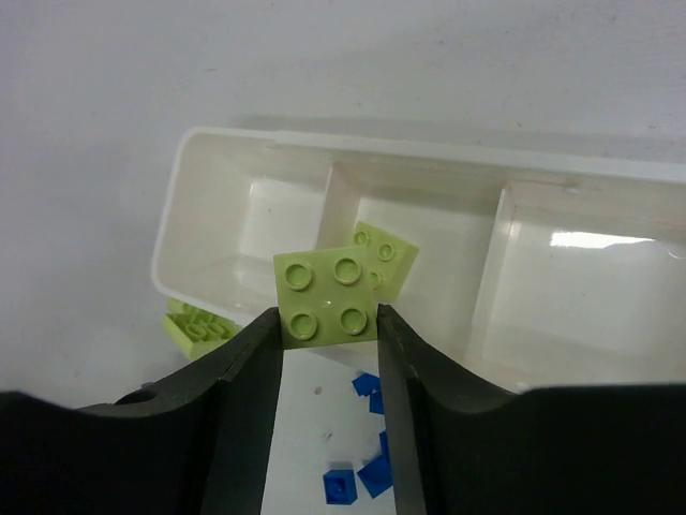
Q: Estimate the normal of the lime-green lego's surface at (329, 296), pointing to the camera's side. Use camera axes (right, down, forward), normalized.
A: x=0.01, y=-0.17, z=-0.99
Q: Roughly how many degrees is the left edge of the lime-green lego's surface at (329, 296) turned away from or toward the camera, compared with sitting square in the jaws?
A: 2 degrees toward
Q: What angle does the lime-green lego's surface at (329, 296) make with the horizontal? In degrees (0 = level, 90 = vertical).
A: 29 degrees
